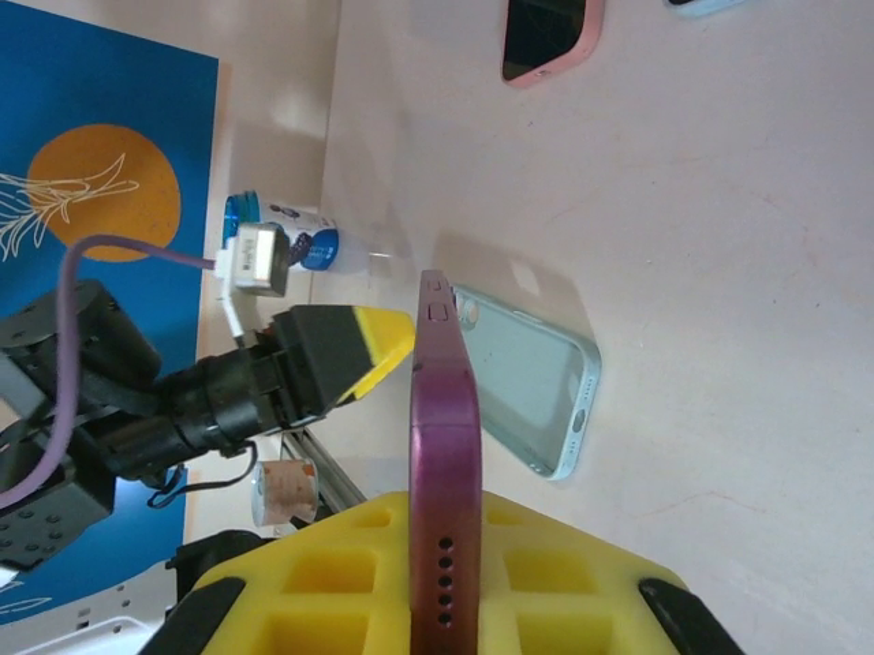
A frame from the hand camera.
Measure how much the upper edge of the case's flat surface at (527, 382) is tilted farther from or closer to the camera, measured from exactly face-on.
0 deg
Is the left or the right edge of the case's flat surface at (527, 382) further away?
The left edge
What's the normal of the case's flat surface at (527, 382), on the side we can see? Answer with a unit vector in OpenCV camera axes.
[-0.87, -0.06, -0.49]
